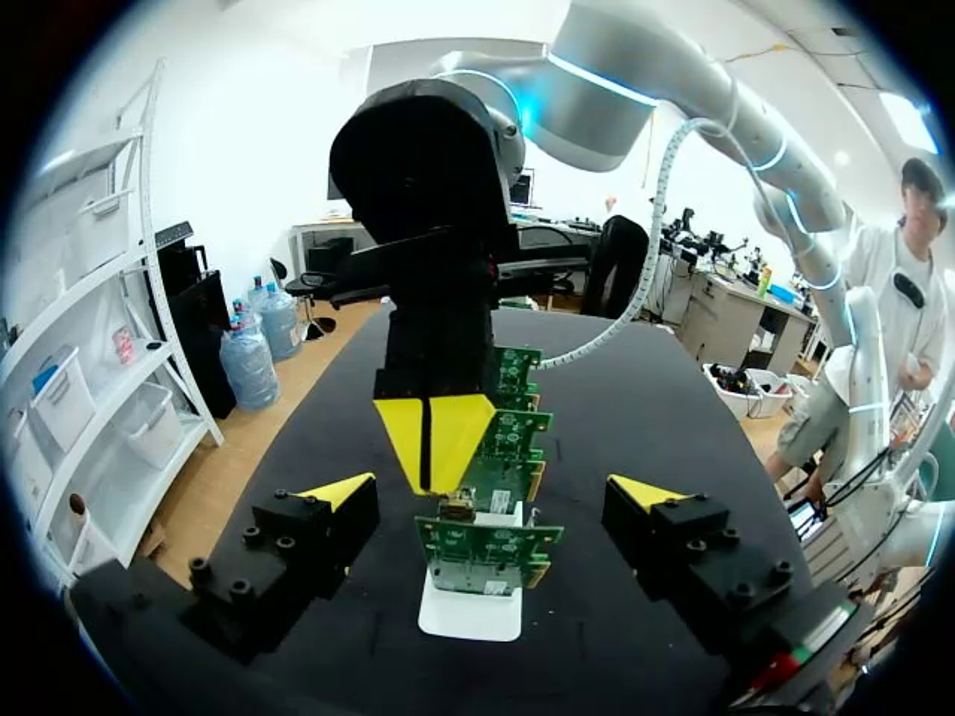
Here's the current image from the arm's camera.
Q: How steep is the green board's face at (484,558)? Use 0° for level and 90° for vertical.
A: 89 deg
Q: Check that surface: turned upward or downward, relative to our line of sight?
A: down
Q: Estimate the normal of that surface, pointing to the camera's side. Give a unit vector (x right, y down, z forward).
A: [-0.08, 0.51, -0.86]
